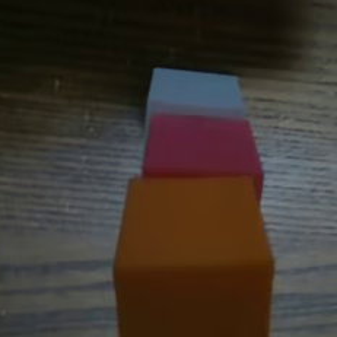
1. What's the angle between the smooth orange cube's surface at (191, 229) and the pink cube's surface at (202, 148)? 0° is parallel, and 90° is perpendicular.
5 degrees
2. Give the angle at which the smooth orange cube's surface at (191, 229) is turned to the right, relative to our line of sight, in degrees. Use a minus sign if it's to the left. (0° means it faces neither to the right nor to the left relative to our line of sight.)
0
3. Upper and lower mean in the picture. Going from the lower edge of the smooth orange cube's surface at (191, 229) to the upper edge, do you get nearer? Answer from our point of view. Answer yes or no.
no
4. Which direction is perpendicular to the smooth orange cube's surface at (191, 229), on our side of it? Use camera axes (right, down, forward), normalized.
(-0.03, -0.78, -0.63)
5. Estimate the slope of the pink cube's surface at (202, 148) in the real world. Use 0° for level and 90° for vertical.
83 degrees
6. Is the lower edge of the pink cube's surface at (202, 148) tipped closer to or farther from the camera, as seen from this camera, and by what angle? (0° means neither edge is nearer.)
56 degrees closer
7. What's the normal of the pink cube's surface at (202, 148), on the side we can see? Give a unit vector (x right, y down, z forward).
(0.03, -0.81, -0.59)
